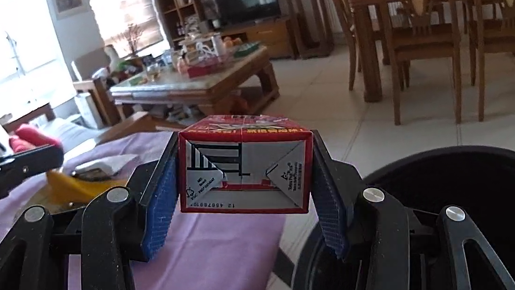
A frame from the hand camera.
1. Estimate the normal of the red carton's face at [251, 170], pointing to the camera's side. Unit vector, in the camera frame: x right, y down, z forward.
x=-0.01, y=0.11, z=-0.99
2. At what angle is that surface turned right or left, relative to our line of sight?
left by 2°
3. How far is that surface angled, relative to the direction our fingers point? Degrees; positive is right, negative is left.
-4
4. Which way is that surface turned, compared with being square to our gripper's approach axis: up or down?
up
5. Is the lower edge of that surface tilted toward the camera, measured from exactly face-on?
no
